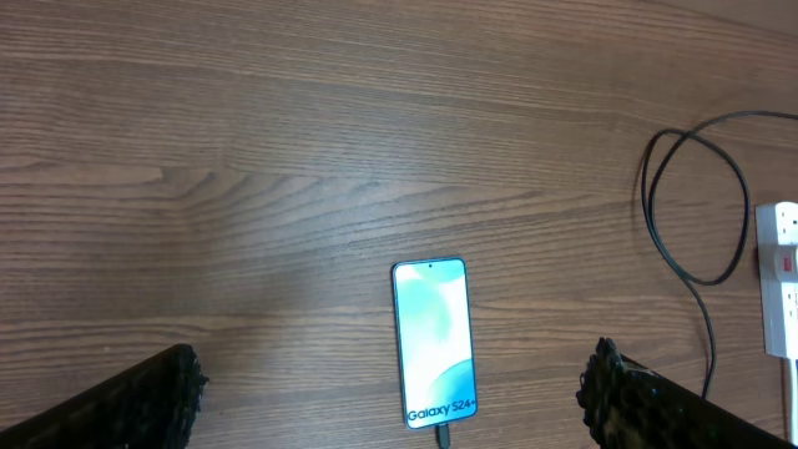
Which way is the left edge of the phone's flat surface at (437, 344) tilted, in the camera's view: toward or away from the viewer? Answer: toward
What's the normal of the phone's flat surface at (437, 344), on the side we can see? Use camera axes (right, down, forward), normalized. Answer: x=0.30, y=-0.06, z=-0.95
